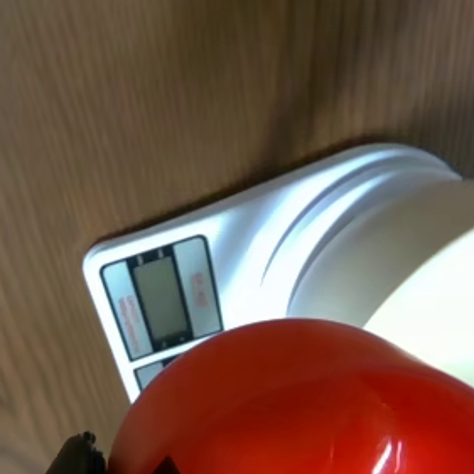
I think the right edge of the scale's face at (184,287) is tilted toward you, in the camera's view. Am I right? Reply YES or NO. NO
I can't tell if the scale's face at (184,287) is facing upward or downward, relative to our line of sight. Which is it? down
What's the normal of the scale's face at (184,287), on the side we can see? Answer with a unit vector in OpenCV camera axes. (0.37, 0.48, -0.79)
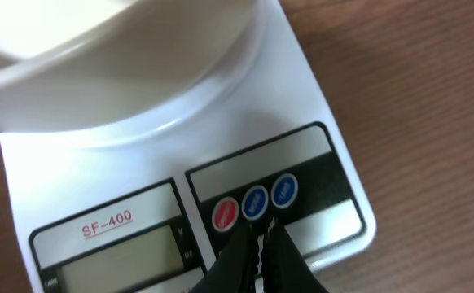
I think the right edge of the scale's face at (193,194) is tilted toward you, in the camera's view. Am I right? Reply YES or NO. YES
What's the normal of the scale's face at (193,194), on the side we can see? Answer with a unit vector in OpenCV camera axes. (-0.09, -0.13, -0.99)
